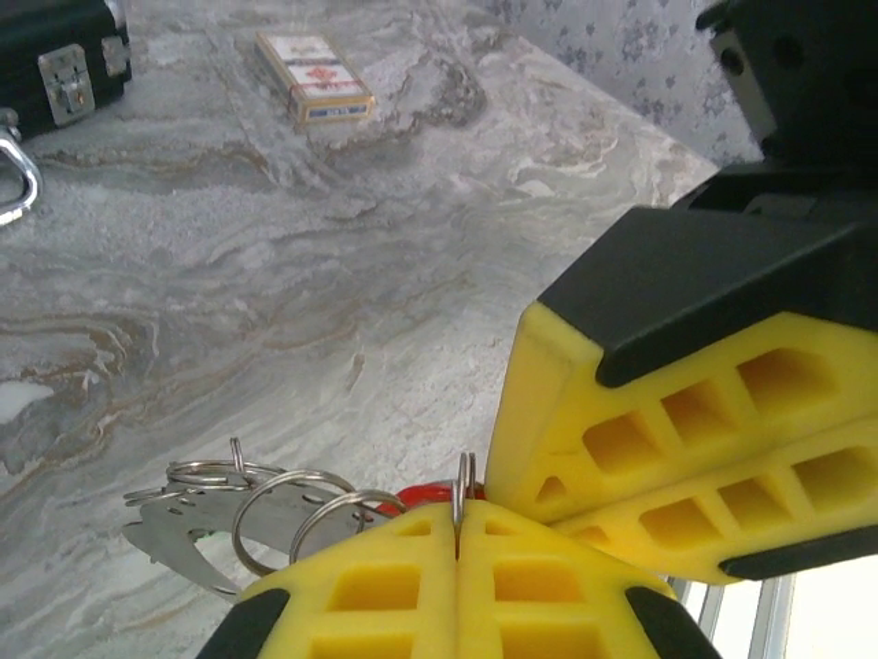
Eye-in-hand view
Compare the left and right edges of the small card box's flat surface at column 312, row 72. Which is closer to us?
the left edge
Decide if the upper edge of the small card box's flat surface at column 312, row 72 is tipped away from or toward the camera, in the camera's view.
away from the camera
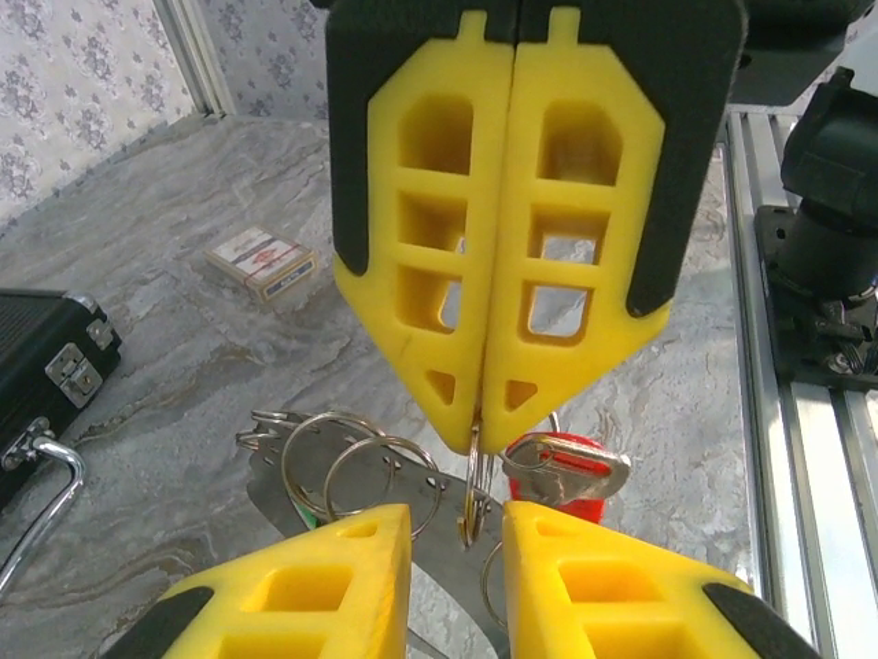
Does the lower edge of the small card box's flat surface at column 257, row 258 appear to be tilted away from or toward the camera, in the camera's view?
toward the camera
